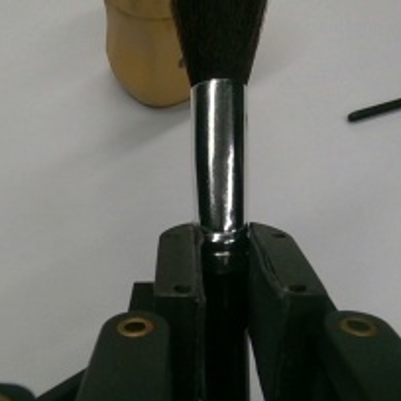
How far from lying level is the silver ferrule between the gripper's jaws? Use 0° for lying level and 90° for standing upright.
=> 32 degrees
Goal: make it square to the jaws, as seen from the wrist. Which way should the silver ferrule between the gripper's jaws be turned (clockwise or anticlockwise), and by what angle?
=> turn it 2 degrees clockwise
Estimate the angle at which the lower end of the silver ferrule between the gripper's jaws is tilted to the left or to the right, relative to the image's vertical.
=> 2 degrees right
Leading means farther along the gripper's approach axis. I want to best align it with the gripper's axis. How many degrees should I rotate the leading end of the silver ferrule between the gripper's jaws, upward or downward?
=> turn it 75 degrees down
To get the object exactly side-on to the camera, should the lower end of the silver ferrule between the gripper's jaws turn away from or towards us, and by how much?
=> turn it 5 degrees away from us
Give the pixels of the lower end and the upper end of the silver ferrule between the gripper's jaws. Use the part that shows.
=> (223, 270) and (216, 79)
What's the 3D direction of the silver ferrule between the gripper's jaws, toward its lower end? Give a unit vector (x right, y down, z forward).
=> (0.04, 1.00, -0.03)
